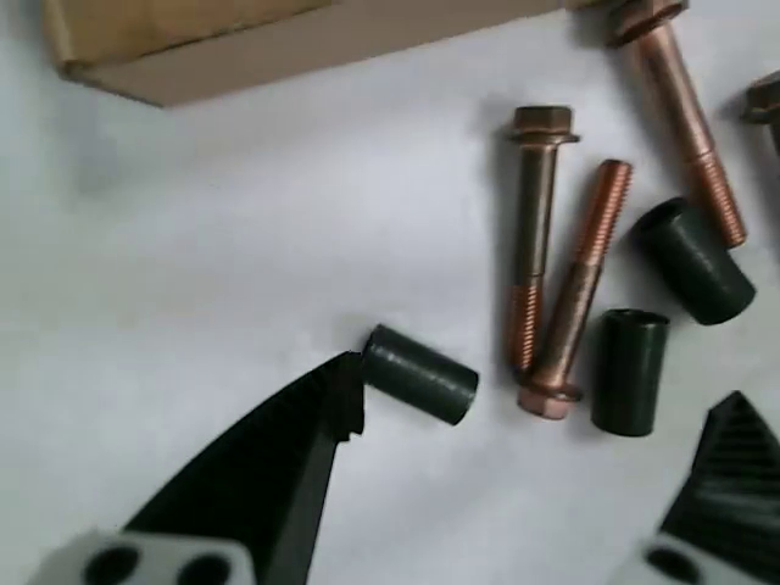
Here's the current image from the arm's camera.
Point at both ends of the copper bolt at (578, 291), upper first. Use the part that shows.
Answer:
(620, 161) and (537, 415)
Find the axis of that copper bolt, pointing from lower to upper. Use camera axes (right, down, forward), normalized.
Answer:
[0.28, -0.96, -0.08]
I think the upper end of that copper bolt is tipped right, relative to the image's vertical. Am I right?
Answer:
yep
